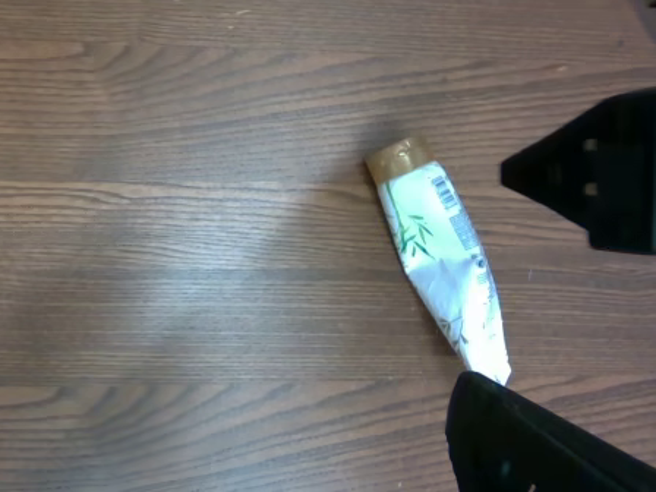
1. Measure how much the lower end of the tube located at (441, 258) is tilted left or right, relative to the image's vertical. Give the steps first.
Ends: lower (498, 385); upper (390, 145)
Result: Right by 24 degrees
